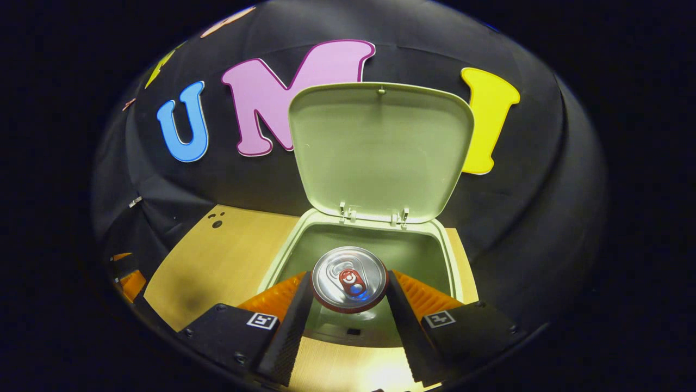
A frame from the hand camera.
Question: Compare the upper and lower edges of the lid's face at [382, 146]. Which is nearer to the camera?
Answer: The upper edge.

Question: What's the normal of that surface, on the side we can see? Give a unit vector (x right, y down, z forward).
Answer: x=-0.21, y=0.63, z=-0.75

